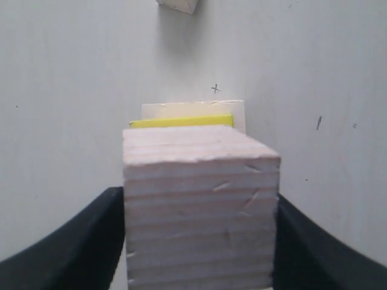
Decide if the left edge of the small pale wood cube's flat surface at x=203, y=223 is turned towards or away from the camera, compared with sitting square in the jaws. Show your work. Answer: Normal (right, down, forward): (0.19, 0.21, -0.96)
Line between the fingertips: (1.00, 0.00, 0.00)
Result: Towards
